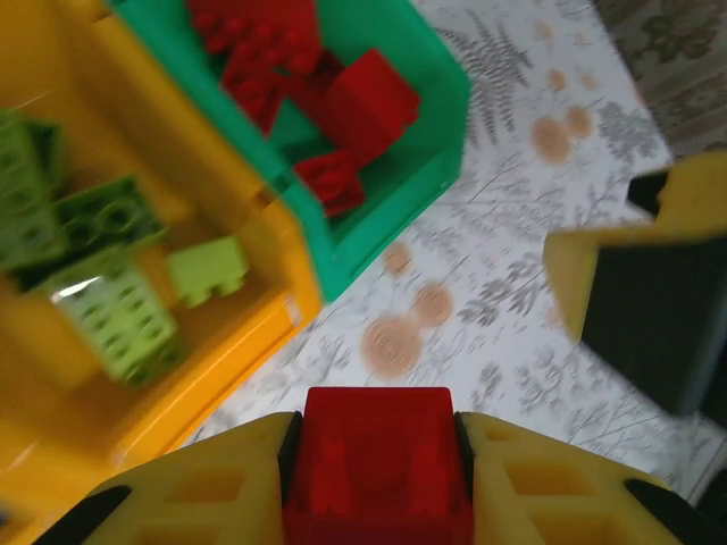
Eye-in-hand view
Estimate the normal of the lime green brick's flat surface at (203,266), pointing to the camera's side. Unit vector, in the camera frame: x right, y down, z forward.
[0.38, -0.11, -0.92]
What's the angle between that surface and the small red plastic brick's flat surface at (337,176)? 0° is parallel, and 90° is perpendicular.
3°.
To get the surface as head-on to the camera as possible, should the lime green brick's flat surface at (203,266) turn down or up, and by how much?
Turn it down by 7°.
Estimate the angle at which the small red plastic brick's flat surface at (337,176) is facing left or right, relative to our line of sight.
Right by 18°.
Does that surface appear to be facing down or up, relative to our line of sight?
Up.
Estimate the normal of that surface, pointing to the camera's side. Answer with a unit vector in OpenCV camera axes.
[0.34, -0.14, -0.93]
